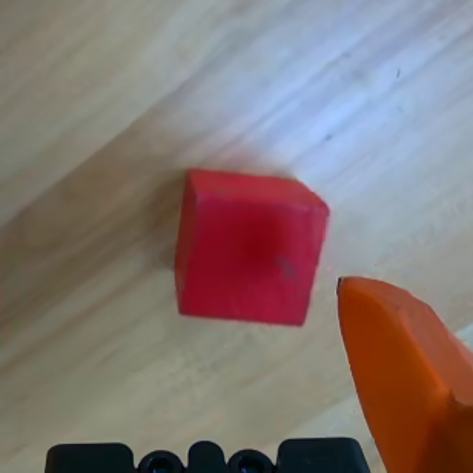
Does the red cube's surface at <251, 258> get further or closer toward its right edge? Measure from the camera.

Further

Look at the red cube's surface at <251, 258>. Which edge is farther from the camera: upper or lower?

Lower

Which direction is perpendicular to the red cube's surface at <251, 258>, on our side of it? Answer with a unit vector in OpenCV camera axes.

[0.15, 0.29, -0.95]

